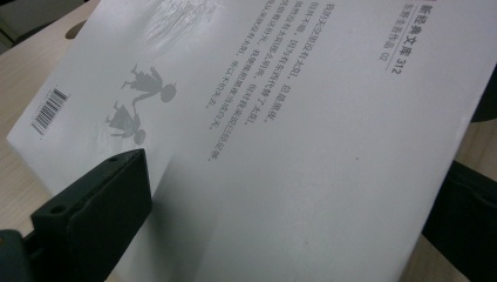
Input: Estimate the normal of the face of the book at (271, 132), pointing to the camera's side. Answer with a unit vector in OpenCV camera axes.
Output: x=-0.36, y=-0.28, z=-0.89
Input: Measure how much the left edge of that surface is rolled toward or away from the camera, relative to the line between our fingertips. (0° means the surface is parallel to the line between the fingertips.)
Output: 21° away from the camera
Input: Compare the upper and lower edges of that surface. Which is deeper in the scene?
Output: The upper edge
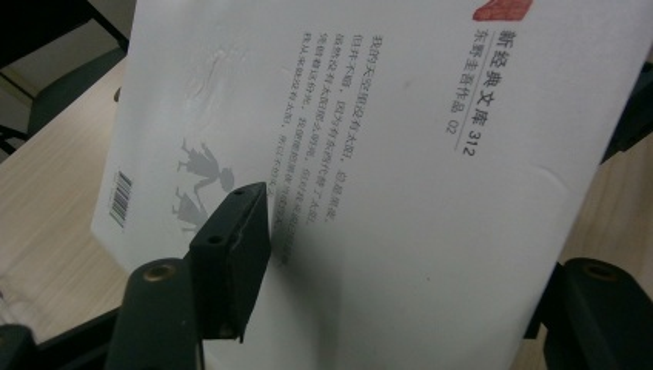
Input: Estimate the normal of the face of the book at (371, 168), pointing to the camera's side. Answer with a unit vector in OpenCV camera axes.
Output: x=-0.55, y=-0.04, z=-0.84
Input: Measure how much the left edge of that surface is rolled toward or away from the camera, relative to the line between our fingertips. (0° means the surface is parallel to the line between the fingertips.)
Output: 33° away from the camera
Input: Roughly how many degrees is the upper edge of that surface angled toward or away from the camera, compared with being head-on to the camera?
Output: 5° away from the camera
